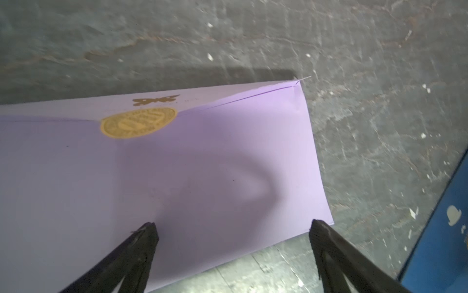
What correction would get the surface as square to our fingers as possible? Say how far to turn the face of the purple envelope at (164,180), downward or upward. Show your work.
Normal (right, down, forward): x=0.24, y=-0.09, z=-0.97
Fingers: x=0.00, y=-0.48, z=0.88
Result: turn it downward by 34°
